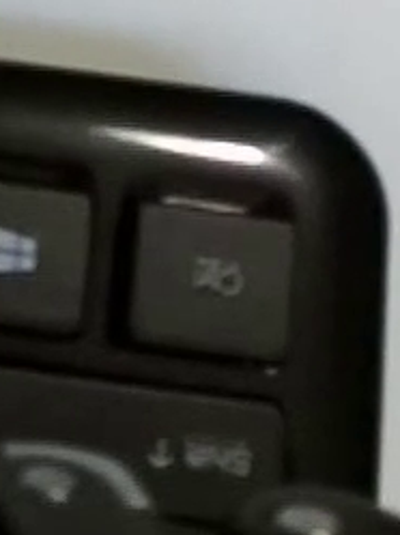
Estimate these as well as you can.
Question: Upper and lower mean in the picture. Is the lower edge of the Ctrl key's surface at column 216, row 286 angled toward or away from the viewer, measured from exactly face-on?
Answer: toward the viewer

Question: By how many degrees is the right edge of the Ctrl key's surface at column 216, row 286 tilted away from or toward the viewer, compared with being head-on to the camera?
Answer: 25 degrees away from the viewer

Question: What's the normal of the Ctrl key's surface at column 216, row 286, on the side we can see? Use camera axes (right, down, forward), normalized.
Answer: (0.40, -0.18, -0.90)

